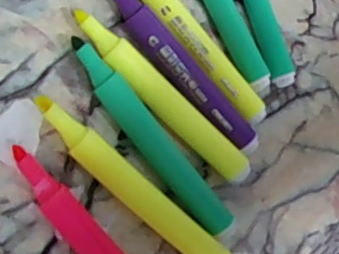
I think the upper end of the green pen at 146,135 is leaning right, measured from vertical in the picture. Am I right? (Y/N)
N

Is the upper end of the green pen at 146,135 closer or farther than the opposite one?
closer

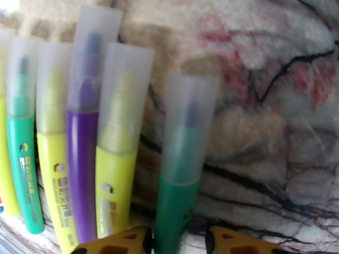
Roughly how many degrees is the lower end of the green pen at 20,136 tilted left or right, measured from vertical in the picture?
3 degrees right

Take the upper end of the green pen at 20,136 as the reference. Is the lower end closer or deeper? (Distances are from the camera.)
deeper

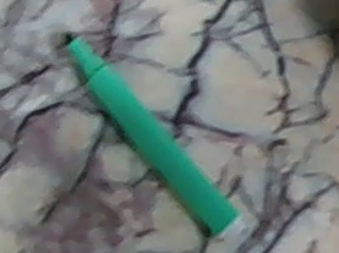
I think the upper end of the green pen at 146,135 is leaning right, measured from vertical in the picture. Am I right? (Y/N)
N

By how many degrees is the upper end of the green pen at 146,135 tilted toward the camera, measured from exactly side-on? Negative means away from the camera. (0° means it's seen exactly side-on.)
-7

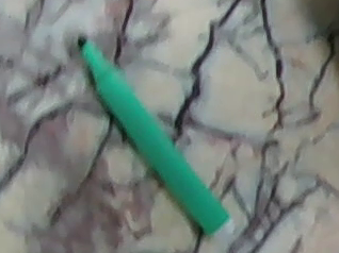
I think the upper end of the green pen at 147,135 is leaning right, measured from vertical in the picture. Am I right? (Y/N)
N

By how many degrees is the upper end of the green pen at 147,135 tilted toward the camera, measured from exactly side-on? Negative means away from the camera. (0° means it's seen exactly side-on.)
-5

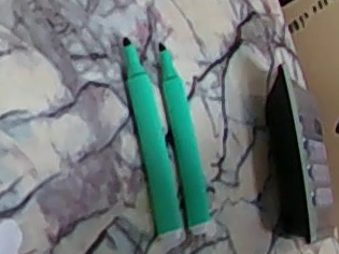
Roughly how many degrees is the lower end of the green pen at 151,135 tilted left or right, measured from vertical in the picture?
13 degrees right

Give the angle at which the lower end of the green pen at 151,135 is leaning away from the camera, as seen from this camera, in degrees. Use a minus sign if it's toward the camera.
-5

